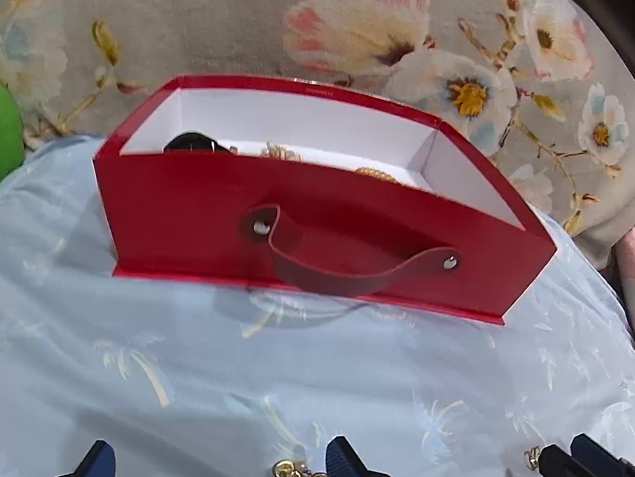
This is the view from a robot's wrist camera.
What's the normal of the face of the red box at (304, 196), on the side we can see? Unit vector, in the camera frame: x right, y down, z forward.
x=0.09, y=0.61, z=-0.79
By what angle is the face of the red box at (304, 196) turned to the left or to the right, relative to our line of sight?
Right by 5 degrees
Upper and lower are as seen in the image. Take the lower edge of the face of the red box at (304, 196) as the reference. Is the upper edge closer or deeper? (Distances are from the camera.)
Closer
